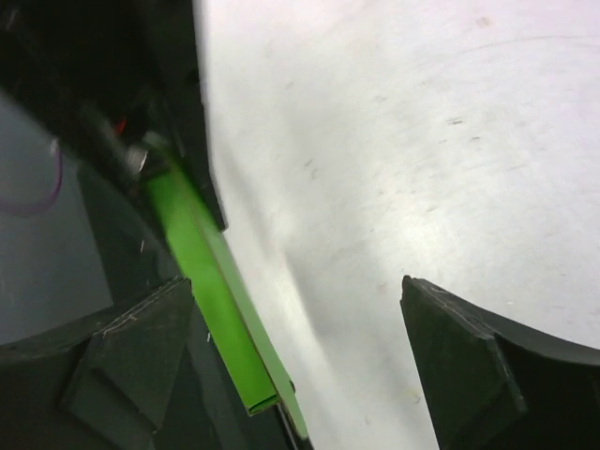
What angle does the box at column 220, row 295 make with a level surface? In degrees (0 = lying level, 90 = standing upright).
14°
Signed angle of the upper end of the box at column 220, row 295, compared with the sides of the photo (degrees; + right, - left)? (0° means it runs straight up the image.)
-25
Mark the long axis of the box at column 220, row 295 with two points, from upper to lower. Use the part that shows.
column 153, row 152 and column 293, row 446
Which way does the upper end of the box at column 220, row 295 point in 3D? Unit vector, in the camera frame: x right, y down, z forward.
[-0.44, -0.90, 0.02]
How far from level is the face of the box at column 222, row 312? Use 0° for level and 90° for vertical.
14°
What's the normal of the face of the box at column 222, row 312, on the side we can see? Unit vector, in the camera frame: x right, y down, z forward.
[-0.07, -0.01, -1.00]
